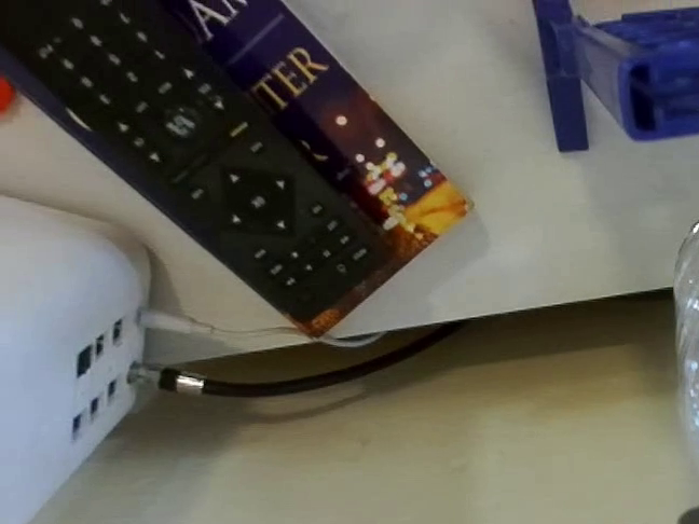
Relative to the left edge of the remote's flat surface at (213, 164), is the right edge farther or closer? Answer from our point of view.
Closer.

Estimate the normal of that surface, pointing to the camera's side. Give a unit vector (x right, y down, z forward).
(-0.13, 0.29, -0.95)

